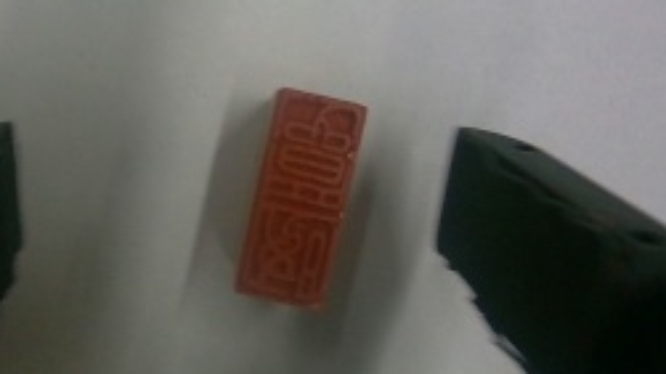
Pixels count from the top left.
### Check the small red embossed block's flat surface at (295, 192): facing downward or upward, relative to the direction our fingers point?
Upward

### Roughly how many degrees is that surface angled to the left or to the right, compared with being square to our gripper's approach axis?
To the left by 1 degree

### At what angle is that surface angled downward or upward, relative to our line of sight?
Downward by 4 degrees

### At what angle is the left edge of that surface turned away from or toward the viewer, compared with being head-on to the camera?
Toward the viewer by 11 degrees

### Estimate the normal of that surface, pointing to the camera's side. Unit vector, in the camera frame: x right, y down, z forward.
(0.24, 0.06, -0.97)

